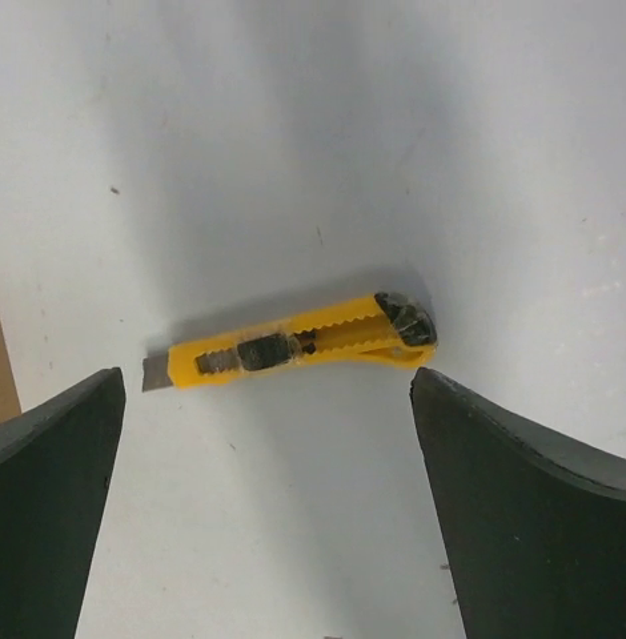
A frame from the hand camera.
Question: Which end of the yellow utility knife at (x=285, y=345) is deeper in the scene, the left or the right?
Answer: The left end.

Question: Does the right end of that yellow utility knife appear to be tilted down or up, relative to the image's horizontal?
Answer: Up.

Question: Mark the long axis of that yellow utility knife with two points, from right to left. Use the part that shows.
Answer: (x=432, y=316) and (x=140, y=374)

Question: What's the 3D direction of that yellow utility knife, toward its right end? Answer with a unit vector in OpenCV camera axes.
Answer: [0.92, -0.20, -0.34]

